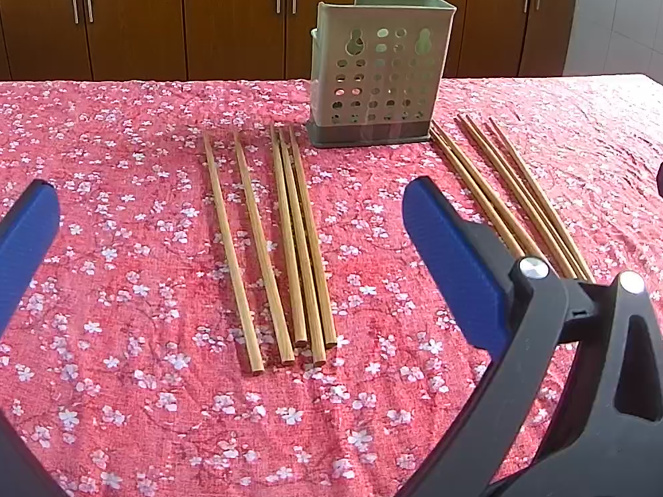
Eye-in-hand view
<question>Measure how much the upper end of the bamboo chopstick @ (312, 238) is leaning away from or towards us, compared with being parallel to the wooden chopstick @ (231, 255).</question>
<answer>Away from us by 3 degrees.</answer>
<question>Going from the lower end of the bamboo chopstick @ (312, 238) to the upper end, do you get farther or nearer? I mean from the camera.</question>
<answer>Farther.</answer>
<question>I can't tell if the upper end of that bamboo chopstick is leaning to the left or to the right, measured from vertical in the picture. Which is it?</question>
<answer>To the left.</answer>
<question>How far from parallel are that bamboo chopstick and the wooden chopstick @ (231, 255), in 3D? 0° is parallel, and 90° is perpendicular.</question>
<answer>10 degrees.</answer>
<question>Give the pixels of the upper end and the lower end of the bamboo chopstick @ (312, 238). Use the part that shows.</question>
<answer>(290, 127) and (332, 347)</answer>
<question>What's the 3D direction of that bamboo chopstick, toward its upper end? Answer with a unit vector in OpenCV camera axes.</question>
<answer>[-0.18, -0.72, 0.67]</answer>
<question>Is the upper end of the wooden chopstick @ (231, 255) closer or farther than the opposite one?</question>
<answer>Farther.</answer>
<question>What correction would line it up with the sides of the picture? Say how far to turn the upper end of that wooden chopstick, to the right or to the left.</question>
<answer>Turn it to the right by 13 degrees.</answer>
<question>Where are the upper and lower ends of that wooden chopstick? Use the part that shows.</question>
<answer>(204, 134) and (259, 373)</answer>
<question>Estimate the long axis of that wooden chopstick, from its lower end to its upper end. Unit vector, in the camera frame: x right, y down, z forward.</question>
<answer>[-0.35, -0.69, 0.63]</answer>
